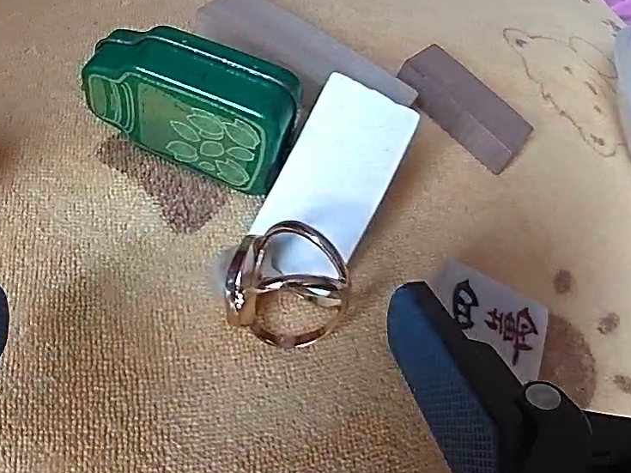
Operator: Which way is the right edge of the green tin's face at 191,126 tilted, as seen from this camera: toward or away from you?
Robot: Toward
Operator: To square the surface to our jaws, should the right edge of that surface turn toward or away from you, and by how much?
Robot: Turn it 26° away from me
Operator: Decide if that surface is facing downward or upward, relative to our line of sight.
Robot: Down
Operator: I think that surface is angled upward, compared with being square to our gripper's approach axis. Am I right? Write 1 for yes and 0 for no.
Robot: 0
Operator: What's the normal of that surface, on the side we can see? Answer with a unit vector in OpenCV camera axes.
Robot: x=-0.31, y=0.81, z=-0.50
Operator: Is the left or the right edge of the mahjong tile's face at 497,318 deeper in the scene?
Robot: Right
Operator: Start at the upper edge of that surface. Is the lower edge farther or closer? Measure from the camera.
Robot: Closer
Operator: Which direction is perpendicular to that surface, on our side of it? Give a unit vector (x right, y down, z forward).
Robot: x=0.29, y=-0.52, z=-0.81
